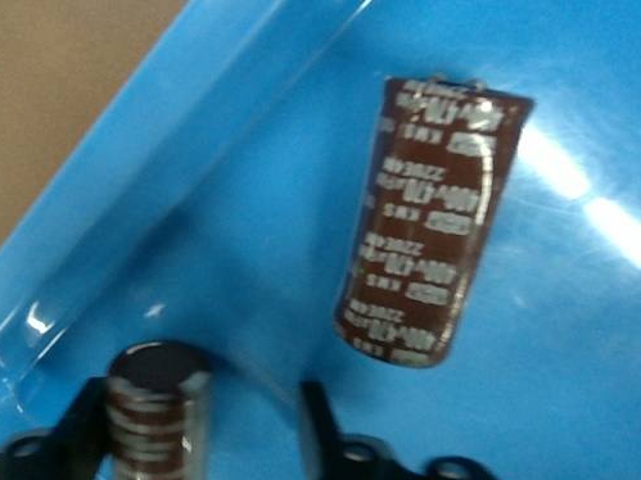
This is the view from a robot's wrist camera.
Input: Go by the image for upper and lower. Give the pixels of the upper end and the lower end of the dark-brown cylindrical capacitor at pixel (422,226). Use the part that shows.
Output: (463,85) and (382,359)
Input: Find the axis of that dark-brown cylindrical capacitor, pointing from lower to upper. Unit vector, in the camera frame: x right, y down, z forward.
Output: (0.20, -0.91, -0.36)
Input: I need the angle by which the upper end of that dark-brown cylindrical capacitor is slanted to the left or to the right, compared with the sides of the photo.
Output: Right by 16 degrees.
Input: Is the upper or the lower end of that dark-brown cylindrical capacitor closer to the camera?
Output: Upper.
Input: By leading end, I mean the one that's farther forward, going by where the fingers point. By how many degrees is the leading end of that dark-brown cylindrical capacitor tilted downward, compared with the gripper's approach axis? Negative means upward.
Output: 73
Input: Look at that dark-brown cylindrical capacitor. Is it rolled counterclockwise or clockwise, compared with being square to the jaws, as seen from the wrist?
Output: CW.
